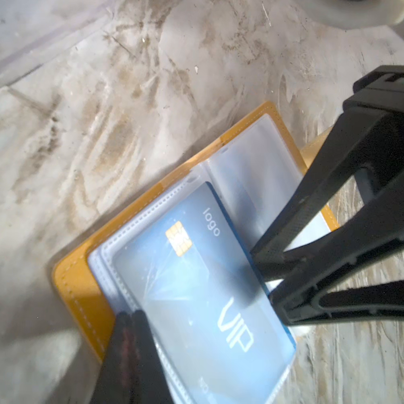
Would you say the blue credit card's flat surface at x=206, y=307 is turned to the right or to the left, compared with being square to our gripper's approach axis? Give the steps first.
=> Normal (right, down, forward): [0.63, -0.13, -0.77]
Fingers: [-0.23, -0.53, 0.82]
Result: To the right.
